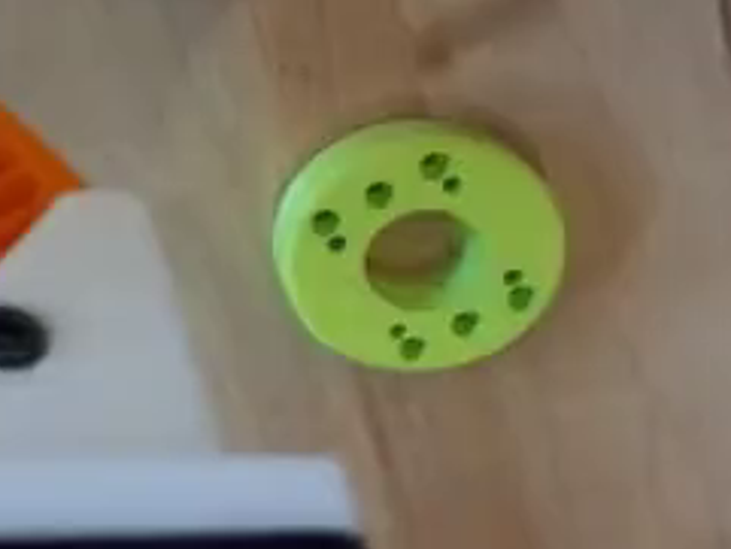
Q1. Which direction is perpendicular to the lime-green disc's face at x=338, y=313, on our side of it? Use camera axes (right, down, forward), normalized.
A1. (0.29, 0.38, -0.88)

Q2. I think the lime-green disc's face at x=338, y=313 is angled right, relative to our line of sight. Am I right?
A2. Yes.

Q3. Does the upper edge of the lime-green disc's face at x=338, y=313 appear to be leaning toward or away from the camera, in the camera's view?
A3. Toward.

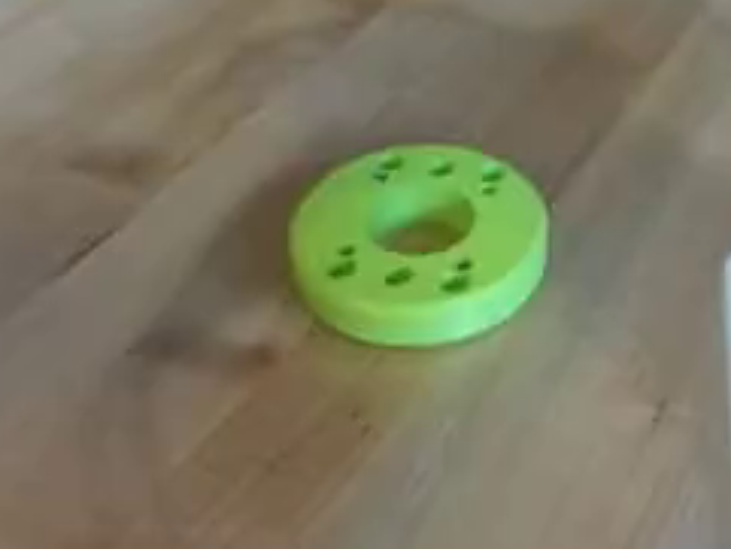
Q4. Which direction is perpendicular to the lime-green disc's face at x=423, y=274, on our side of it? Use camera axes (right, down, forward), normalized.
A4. (-0.15, -0.70, -0.69)

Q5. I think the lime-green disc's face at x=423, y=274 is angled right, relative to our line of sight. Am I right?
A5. No.

